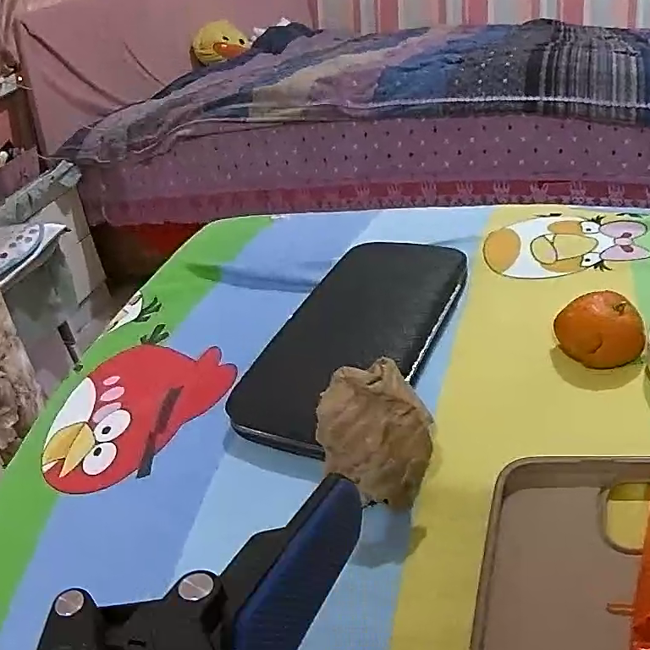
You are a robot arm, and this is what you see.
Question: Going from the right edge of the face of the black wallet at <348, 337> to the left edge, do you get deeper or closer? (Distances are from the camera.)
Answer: Deeper.

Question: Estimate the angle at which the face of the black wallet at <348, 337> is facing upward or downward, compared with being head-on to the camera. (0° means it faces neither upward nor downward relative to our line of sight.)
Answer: 51° upward.

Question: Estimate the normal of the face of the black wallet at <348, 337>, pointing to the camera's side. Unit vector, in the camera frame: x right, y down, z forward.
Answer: (-0.22, -0.78, -0.59)

